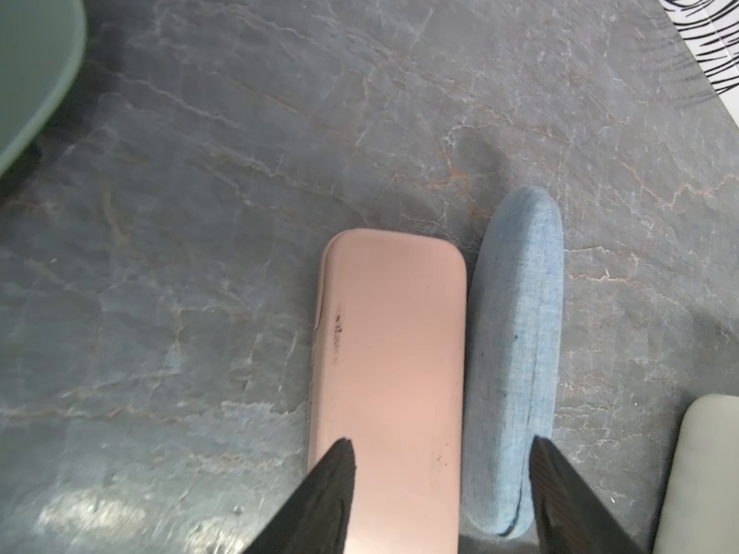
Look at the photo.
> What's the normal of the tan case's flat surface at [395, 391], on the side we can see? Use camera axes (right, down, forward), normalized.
x=0.23, y=-0.03, z=-0.97
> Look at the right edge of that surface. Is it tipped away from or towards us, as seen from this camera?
Away from us
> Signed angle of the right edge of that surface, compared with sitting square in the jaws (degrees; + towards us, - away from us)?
-26
